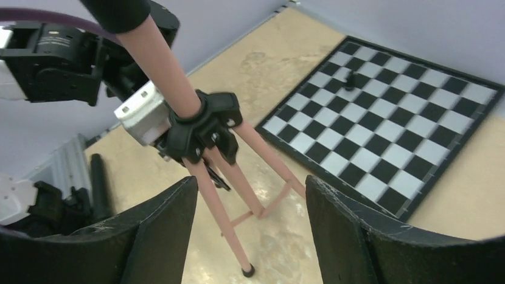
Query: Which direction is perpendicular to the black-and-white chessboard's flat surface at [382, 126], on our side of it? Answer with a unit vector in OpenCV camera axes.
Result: (-0.29, -0.53, -0.80)
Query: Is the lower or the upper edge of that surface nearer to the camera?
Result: lower
